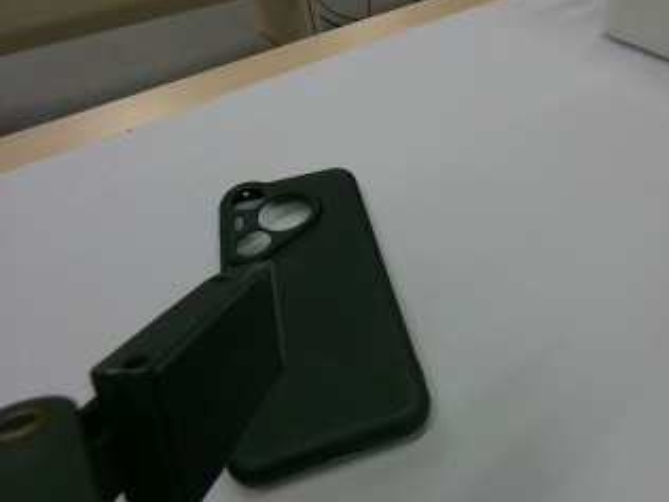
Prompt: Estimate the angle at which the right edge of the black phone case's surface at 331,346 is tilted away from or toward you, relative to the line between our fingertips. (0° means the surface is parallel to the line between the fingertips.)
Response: toward me by 1°

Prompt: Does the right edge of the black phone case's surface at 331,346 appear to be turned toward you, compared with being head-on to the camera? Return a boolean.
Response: true

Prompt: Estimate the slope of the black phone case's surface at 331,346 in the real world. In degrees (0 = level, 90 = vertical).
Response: 1°

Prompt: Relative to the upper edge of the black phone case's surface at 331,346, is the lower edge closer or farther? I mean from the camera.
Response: closer

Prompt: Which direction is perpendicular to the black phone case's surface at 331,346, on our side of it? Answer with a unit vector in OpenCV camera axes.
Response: [-0.19, -0.68, -0.71]

